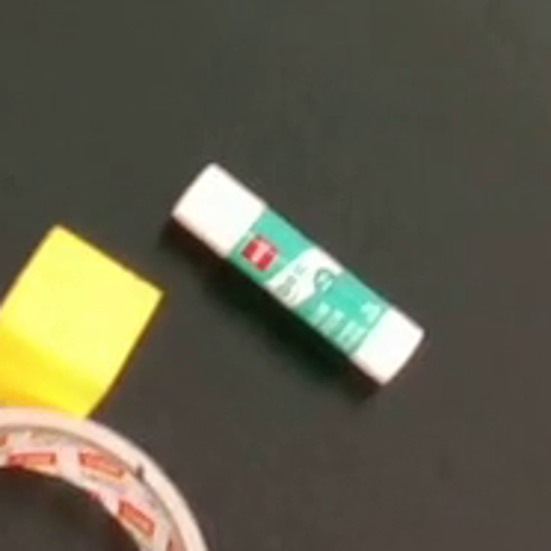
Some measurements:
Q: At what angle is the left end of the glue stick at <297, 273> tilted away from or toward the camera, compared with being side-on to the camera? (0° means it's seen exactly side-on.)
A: toward the camera by 3 degrees
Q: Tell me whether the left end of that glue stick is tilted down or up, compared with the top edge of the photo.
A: up
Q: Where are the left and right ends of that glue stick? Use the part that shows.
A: <191, 187> and <405, 361>
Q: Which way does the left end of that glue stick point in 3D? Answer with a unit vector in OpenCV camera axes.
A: (-0.78, -0.62, -0.04)
